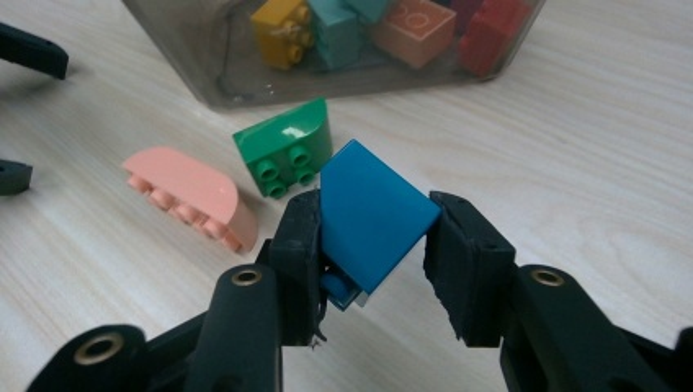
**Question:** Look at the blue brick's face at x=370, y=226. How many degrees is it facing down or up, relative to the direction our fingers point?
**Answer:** Up by 37 degrees.

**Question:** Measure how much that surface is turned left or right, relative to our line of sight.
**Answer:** Left by 4 degrees.

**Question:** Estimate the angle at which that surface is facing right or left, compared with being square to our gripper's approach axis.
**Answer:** Left by 10 degrees.

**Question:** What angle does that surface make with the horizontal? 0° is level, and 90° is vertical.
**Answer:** 12 degrees.

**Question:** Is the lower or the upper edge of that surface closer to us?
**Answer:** The lower edge.

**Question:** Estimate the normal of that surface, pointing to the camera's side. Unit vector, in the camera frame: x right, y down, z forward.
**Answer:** (-0.14, -0.32, -0.94)

